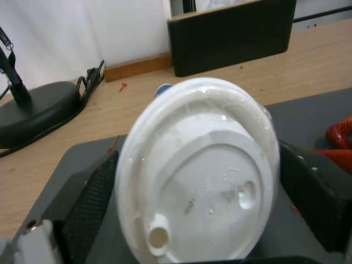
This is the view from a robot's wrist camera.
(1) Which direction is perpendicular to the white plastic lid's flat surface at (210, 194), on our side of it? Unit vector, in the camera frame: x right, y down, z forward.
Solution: [0.18, 0.26, -0.95]
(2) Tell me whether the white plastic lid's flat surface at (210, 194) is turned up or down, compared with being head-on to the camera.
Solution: down
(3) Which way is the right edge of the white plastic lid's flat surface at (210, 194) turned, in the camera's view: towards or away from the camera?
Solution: away
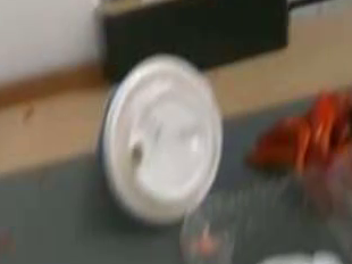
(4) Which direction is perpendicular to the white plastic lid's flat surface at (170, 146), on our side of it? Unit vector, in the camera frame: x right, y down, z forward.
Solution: [0.37, 0.00, -0.93]
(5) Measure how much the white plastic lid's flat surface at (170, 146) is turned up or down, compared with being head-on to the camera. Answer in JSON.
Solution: {"direction": "down", "degrees": 1}
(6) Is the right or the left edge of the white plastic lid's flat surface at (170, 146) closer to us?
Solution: left
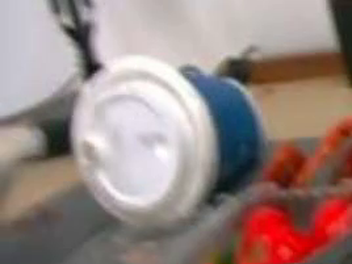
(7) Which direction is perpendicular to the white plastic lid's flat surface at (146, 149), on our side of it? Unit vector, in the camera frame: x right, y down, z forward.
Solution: [-0.50, 0.04, -0.86]
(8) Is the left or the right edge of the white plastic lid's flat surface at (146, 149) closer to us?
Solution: right
